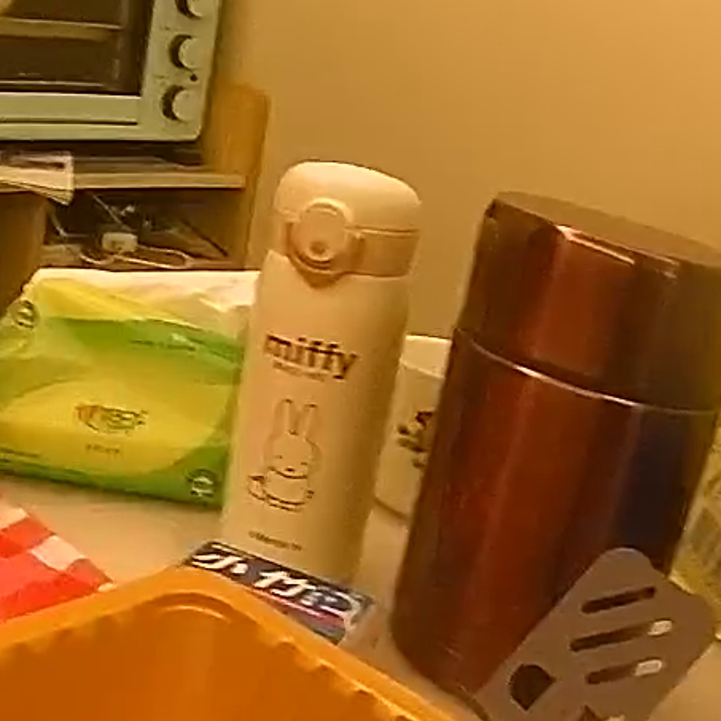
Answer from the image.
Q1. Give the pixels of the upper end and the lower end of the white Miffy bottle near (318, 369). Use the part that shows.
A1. (345, 164) and (288, 574)

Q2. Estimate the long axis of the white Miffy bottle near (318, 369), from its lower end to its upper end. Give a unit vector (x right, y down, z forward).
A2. [0.15, -0.95, -0.28]

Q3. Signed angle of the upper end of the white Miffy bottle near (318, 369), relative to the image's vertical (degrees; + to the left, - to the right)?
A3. -8

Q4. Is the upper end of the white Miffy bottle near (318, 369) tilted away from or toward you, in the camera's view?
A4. Toward me

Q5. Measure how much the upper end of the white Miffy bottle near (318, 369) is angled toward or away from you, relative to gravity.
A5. 0 degrees

